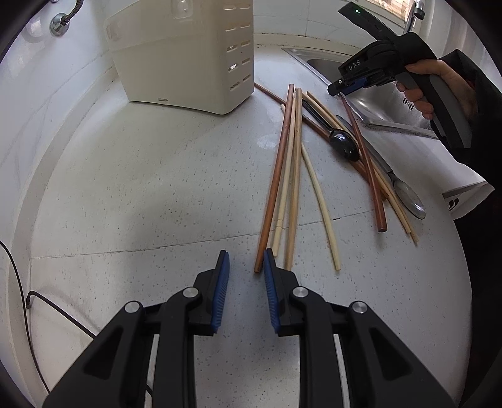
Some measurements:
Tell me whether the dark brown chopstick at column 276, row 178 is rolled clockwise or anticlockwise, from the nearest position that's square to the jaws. clockwise
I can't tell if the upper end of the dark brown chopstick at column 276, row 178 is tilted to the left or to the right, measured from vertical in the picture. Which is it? to the right
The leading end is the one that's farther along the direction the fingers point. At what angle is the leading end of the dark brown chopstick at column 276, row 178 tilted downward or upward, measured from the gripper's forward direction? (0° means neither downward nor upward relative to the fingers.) upward by 50 degrees
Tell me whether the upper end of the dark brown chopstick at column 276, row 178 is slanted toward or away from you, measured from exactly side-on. away from me
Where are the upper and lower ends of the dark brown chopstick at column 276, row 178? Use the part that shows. column 292, row 84 and column 256, row 272
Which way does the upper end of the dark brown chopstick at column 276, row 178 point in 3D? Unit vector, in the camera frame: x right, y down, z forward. (0.22, -0.87, 0.44)
